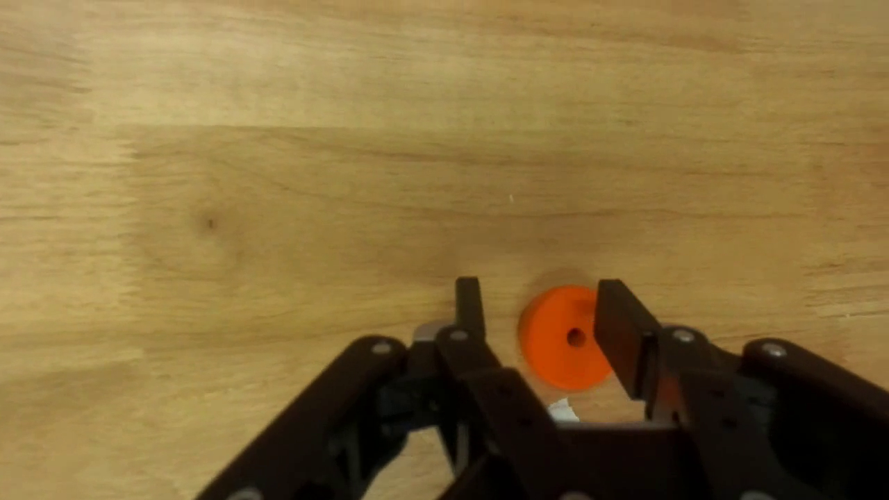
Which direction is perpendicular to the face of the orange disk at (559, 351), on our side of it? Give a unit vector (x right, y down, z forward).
[0.19, 0.01, -0.98]
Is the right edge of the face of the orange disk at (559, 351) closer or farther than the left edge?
farther
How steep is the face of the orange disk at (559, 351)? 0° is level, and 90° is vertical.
2°
